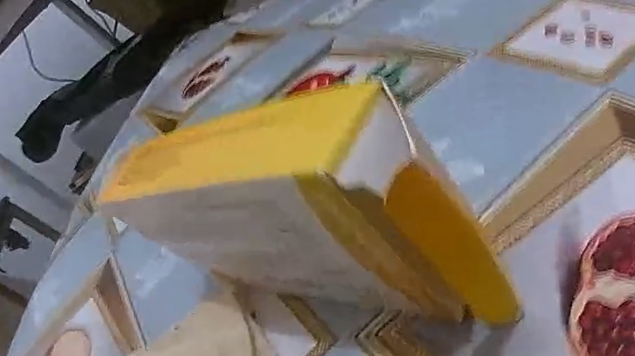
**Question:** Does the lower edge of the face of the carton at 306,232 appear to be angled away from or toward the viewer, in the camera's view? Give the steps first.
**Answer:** Normal (right, down, forward): [-0.39, 0.80, -0.47]
Result: away

